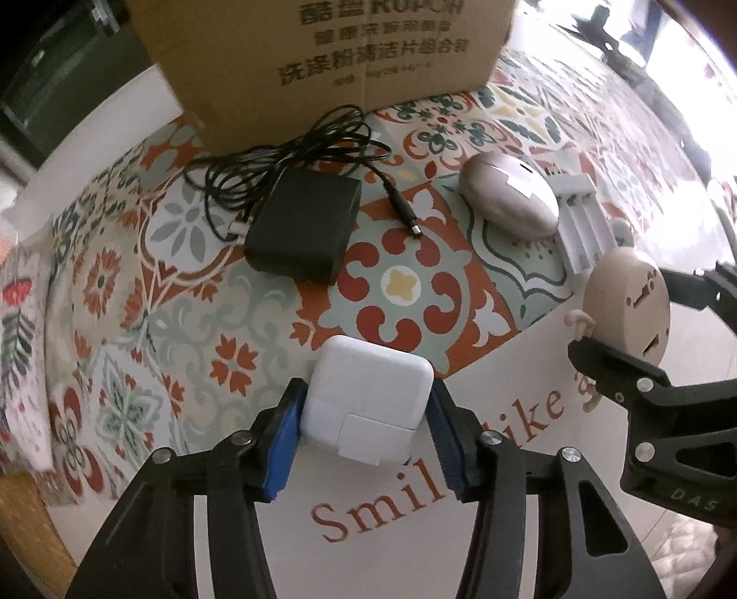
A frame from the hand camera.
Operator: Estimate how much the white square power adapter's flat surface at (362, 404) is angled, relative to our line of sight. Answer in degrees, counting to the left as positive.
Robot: 2
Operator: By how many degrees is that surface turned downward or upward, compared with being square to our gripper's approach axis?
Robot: 29 degrees up
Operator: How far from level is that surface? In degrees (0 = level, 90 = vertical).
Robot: 2 degrees
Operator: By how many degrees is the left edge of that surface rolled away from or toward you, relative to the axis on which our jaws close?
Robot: 2 degrees away
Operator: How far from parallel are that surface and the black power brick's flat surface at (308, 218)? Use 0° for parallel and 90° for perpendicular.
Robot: 11 degrees
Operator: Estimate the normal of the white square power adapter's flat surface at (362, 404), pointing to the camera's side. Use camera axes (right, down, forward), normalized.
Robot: (-0.01, -0.28, -0.96)
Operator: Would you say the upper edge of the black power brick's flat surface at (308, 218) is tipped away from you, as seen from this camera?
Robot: yes
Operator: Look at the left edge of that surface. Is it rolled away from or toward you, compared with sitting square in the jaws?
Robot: toward
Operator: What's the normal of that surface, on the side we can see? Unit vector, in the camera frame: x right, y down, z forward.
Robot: (0.18, -0.23, -0.96)
